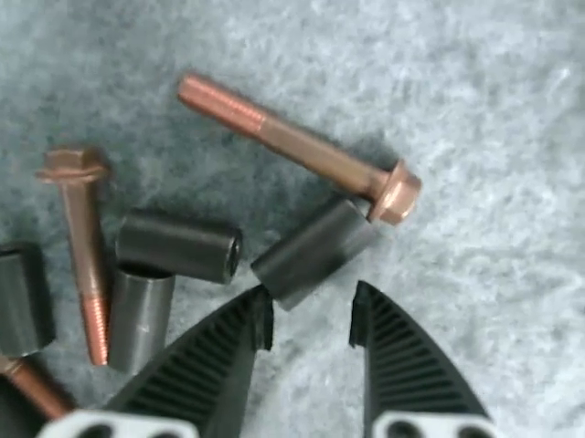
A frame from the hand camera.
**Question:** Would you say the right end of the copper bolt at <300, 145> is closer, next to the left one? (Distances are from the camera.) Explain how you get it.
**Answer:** Ends: right <414, 205>; left <180, 80>
Axis, left to right (right, down, forward): (0.87, 0.48, -0.10)
Result: Yes

